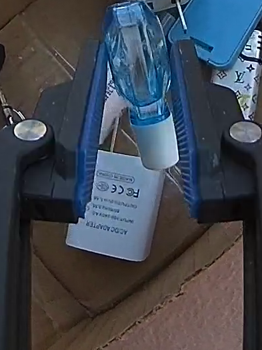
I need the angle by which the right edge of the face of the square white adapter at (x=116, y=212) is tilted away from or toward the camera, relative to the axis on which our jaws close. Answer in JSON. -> {"direction": "toward", "degrees": 11}
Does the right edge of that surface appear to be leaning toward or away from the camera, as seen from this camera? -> toward
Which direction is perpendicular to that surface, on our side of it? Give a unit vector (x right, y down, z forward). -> x=-0.20, y=0.00, z=-0.98
